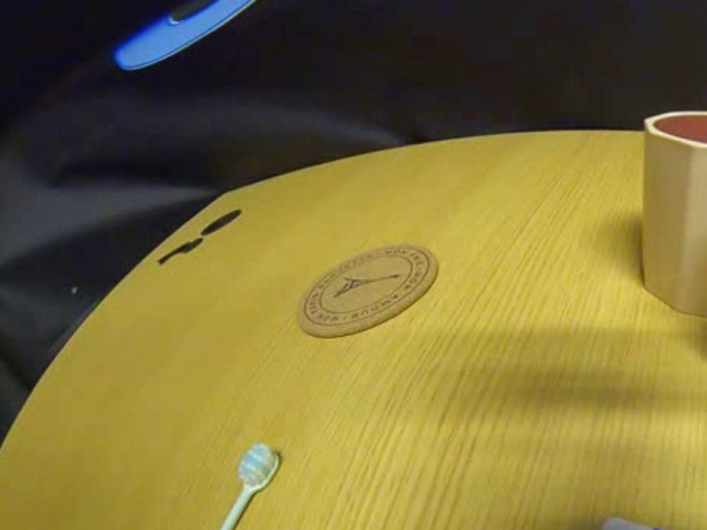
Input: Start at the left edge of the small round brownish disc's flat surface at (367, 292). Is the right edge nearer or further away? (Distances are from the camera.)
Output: Nearer
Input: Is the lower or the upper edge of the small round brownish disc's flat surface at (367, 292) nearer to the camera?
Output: The lower edge
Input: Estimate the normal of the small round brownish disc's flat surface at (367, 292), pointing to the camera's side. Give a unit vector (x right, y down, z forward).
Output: [-0.37, -0.82, -0.45]
